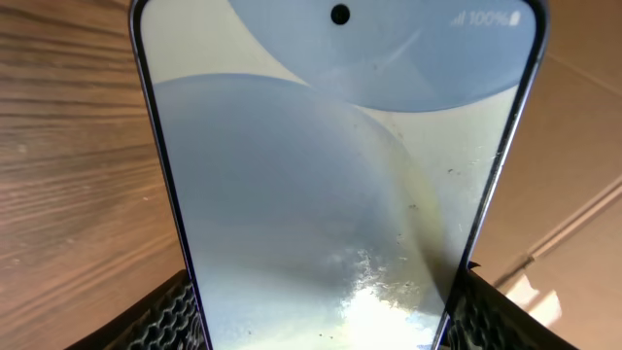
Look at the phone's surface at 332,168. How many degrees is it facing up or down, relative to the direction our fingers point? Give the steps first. Normal (right, down, forward): [-0.02, 0.46, -0.89]
Fingers: [0.01, -0.44, 0.90]
Result: 1 degree down
